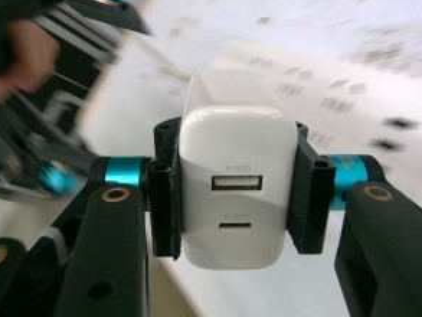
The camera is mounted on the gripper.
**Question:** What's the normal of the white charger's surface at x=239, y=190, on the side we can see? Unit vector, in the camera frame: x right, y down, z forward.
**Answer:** [0.04, 0.37, -0.93]

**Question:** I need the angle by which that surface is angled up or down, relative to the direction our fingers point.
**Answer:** down by 1 degree

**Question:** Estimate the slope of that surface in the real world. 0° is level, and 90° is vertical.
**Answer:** 61 degrees

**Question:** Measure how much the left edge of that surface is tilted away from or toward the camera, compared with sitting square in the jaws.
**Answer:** away by 1 degree

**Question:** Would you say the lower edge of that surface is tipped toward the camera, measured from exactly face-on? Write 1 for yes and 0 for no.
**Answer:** 0

